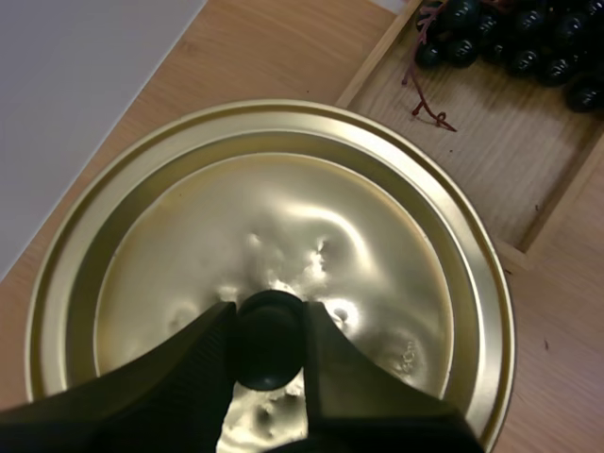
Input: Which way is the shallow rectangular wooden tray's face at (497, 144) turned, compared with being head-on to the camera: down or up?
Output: up
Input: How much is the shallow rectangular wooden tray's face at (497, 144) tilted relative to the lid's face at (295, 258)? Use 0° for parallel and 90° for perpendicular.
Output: 7 degrees
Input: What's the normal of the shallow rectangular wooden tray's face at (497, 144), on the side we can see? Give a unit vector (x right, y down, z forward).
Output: [-0.13, -0.15, -0.98]
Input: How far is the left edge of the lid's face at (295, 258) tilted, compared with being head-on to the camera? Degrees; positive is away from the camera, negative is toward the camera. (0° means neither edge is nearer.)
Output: 3
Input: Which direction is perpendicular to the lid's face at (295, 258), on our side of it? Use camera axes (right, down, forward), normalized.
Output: [-0.03, -0.07, -1.00]
